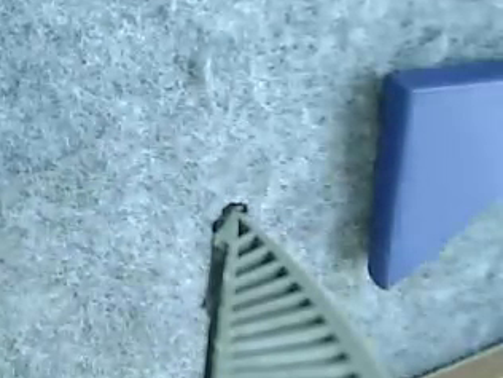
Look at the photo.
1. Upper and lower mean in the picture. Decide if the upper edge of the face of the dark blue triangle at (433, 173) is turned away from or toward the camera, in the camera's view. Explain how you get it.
Normal (right, down, forward): x=0.27, y=0.48, z=-0.83
Result: Toward.
